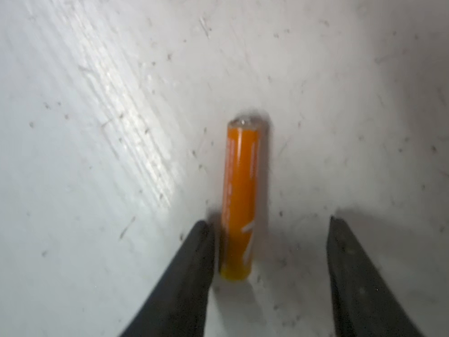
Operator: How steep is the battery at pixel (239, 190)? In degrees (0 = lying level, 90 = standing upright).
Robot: 0°.
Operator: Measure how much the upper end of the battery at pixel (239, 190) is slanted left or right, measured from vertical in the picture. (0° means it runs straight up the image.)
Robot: 4° right.
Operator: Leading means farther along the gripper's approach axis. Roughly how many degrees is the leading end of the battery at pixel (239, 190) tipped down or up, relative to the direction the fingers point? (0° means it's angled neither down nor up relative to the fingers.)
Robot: 65° up.
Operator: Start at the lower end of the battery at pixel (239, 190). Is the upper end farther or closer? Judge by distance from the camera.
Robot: Closer.
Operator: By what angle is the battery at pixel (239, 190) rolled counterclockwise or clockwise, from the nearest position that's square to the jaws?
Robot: 5° clockwise.
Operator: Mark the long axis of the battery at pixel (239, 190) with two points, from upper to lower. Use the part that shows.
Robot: (245, 114) and (233, 280)
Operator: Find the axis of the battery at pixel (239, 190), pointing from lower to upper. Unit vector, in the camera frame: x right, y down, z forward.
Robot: x=0.05, y=-0.93, z=-0.36
